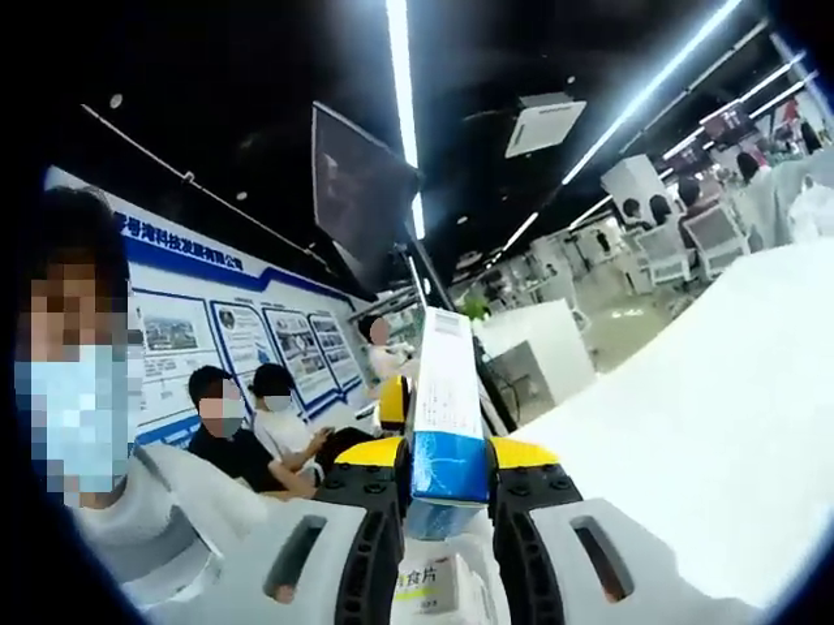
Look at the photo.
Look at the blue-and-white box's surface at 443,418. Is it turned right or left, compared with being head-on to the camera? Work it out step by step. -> Normal (right, down, forward): (0.11, -0.89, -0.44)
Result: right
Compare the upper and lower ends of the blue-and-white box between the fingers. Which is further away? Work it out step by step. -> Ends: lower 449,540; upper 448,309
Axis, upper to lower (right, down, forward): (-0.10, 0.45, -0.89)
Result: upper
